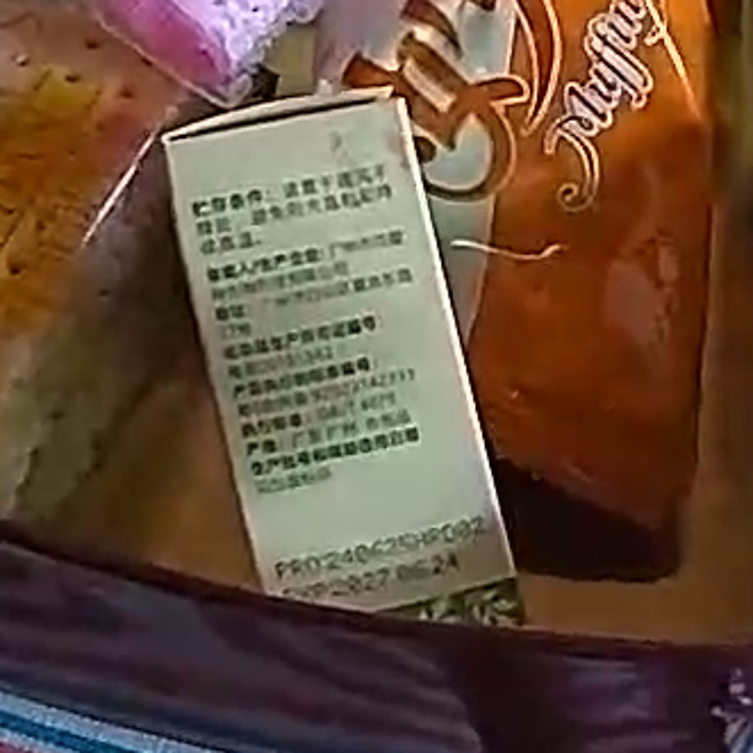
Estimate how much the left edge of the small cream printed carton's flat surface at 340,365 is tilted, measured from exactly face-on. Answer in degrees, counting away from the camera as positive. -4
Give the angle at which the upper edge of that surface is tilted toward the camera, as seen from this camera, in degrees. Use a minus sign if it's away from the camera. 0
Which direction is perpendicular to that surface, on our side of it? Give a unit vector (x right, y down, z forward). [0.10, 0.01, -0.99]
